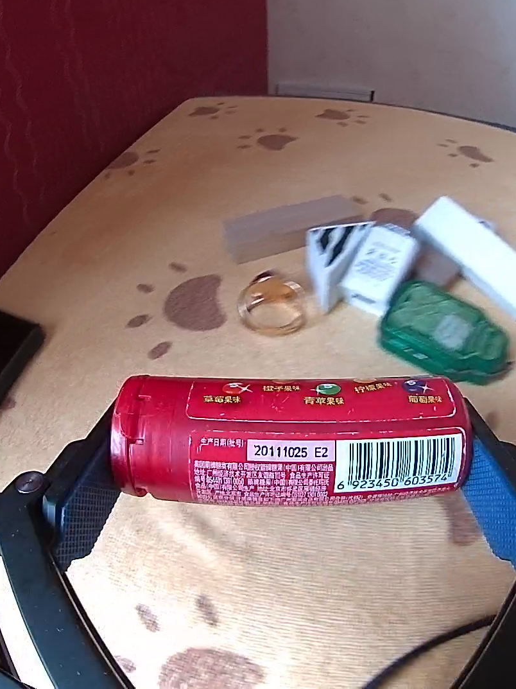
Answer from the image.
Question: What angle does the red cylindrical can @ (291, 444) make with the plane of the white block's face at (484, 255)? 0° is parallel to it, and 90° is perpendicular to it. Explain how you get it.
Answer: Ends: left (111, 435); right (471, 432)
Axis, right to left (right, down, forward): x=-1.00, y=-0.01, z=0.06
Other normal: x=-0.33, y=-0.19, z=-0.92
Result: 16 degrees

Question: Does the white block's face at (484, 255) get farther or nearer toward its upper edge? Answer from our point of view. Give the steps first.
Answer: Normal (right, down, forward): x=-0.33, y=-0.19, z=-0.92
Result: farther

